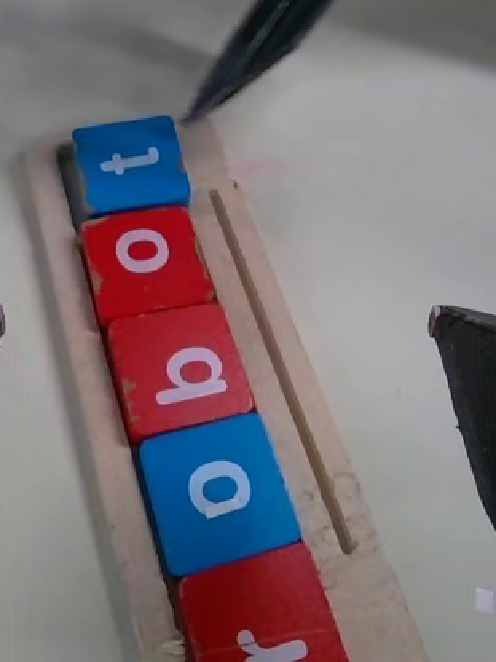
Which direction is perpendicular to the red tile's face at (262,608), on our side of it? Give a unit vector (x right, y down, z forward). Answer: (0.22, -0.49, -0.85)
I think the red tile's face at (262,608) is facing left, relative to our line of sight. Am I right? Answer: no
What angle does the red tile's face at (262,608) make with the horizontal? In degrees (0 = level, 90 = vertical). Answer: 6°
